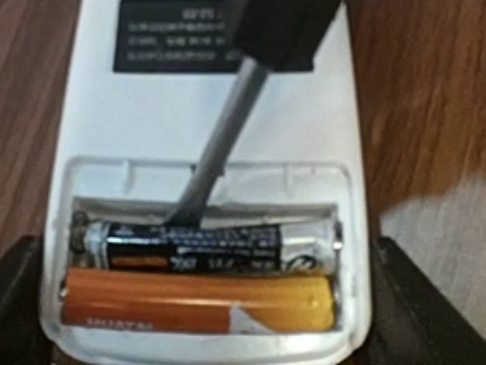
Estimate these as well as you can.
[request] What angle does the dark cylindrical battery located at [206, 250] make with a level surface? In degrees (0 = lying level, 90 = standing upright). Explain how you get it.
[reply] Ends: left [72, 244]; right [339, 246]
Axis, right to left (right, down, forward): x=-1.00, y=0.01, z=-0.04
Up: x=-0.31, y=-0.24, z=-0.92
Result: 20°
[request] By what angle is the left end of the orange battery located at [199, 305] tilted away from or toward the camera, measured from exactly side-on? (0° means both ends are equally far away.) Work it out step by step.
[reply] Ends: left [64, 295]; right [334, 304]
Axis, right to left (right, down, forward): x=-0.99, y=-0.03, z=-0.11
Result: toward by 2°
